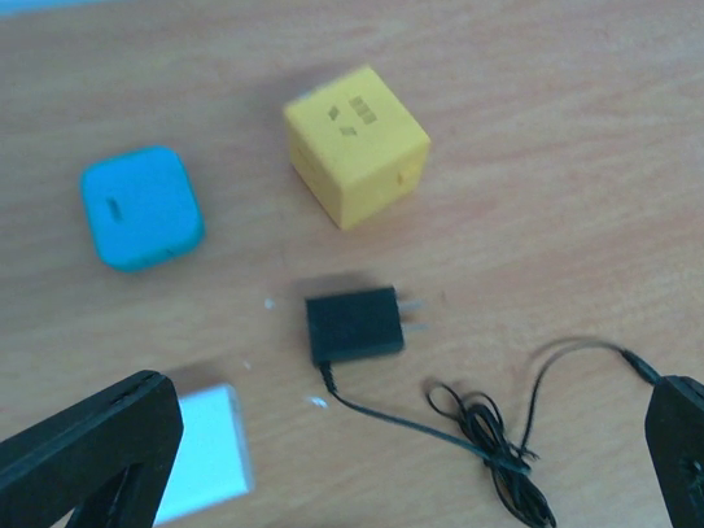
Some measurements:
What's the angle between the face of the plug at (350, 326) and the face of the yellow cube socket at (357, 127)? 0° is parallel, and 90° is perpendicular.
1°.
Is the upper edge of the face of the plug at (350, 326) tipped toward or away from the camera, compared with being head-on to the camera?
Away.
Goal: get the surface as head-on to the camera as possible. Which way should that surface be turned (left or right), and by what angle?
Turn it 2° left.
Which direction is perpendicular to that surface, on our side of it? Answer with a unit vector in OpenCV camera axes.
[0.03, -0.31, -0.95]
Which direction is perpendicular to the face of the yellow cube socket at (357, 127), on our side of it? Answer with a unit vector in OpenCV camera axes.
[0.03, -0.30, -0.95]
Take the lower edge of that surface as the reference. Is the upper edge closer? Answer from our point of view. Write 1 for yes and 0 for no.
0
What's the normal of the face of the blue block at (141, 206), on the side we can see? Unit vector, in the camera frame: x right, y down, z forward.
[0.05, -0.30, -0.95]
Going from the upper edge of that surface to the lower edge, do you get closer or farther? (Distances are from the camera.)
Closer.
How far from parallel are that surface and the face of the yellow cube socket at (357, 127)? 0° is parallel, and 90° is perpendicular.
1°.
